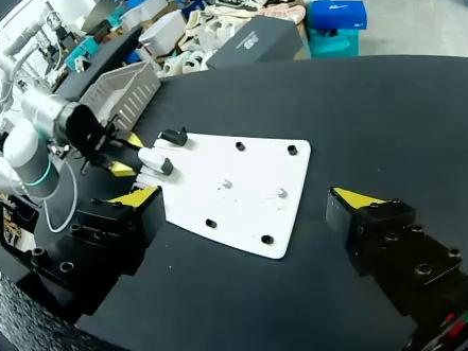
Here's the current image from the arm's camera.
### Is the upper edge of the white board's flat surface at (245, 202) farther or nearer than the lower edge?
Farther.

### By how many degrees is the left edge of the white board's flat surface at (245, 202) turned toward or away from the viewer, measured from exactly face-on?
Away by 24°.

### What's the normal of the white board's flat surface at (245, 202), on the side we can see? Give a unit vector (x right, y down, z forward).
(-0.43, -0.40, -0.81)

